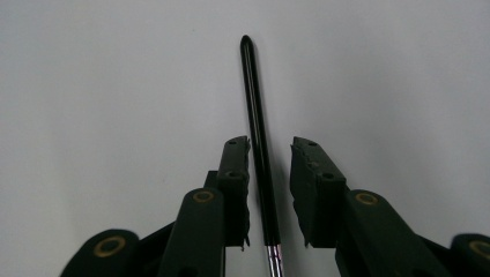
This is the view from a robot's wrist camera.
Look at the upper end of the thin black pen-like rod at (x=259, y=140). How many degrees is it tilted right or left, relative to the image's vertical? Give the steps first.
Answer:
Ends: upper (x=244, y=36); lower (x=273, y=245)
Result: 8 deg left
